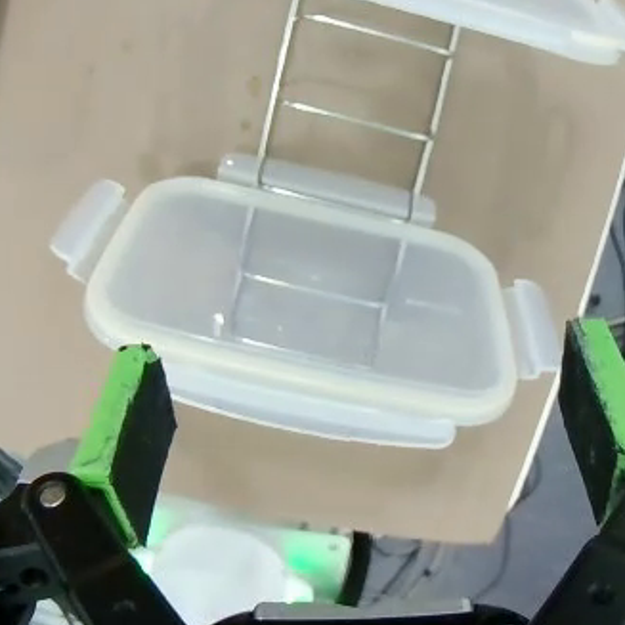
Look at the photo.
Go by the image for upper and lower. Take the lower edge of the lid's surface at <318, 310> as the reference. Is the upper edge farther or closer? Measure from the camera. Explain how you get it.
Normal (right, down, forward): x=0.19, y=-0.80, z=-0.57
Result: farther
